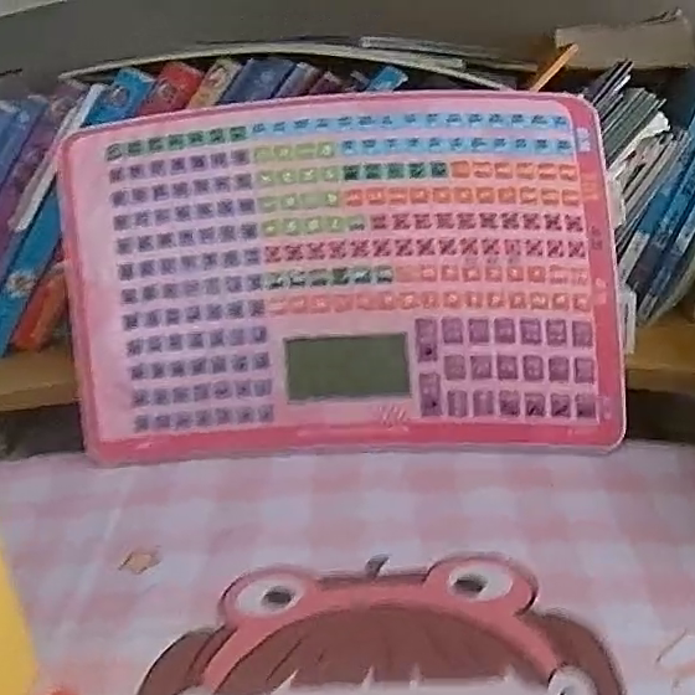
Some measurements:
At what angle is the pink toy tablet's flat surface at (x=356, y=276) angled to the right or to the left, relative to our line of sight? Left by 3°
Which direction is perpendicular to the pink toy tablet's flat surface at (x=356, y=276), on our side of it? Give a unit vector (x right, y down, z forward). (-0.07, -0.06, -1.00)
